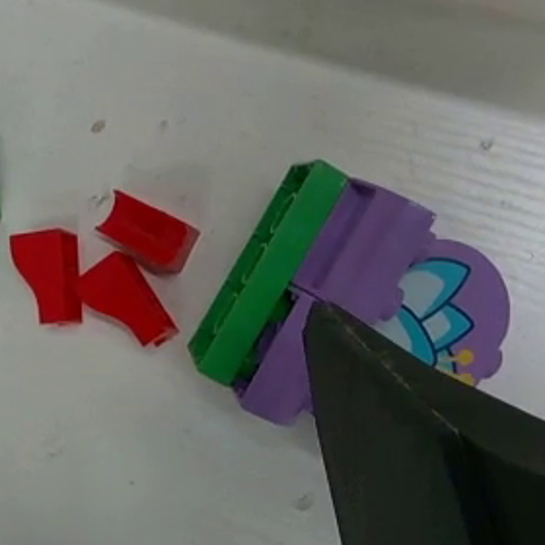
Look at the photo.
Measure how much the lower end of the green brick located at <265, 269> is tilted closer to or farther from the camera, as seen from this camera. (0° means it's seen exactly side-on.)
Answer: 0 degrees.
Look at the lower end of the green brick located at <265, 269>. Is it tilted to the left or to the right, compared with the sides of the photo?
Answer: To the left.
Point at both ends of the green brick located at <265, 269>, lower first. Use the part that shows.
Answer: <204, 374> and <326, 163>
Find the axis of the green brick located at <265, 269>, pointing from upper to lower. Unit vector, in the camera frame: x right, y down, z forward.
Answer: (-0.50, 0.87, 0.00)
